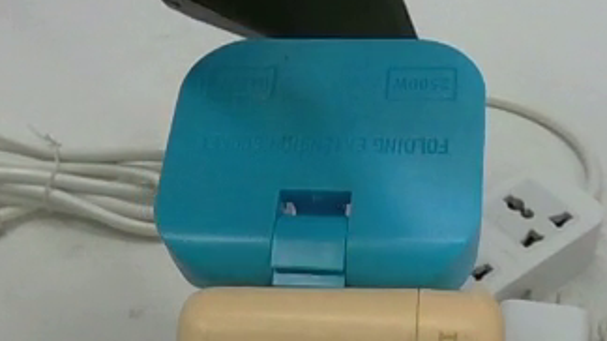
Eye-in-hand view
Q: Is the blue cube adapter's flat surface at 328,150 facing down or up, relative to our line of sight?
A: up
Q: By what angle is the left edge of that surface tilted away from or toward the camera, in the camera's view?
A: away from the camera by 9 degrees
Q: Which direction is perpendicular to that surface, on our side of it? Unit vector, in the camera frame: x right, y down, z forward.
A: [-0.16, -0.57, -0.81]
